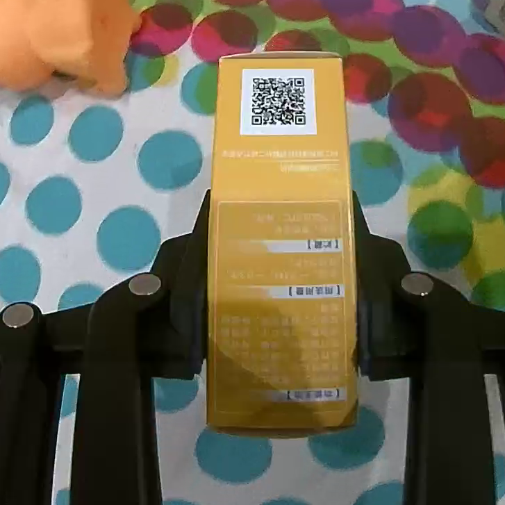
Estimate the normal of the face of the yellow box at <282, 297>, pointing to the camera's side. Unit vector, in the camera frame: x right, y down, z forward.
[-0.09, -0.15, -0.98]

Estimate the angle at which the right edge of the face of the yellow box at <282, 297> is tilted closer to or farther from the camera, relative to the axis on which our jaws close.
3° closer to the camera

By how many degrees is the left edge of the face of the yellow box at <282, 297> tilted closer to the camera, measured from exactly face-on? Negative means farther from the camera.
-2

